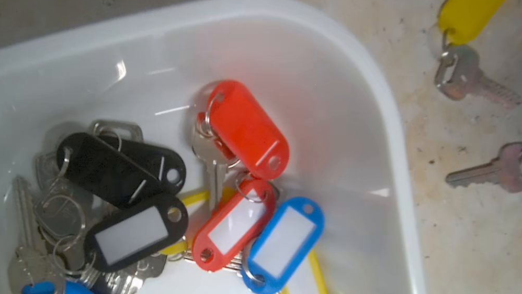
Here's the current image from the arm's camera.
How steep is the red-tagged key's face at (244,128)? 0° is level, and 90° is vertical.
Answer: 8 deg.
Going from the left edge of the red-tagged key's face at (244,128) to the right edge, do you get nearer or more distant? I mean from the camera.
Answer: More distant.
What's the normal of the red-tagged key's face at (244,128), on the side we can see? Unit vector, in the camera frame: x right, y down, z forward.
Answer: x=0.22, y=0.06, z=-0.97
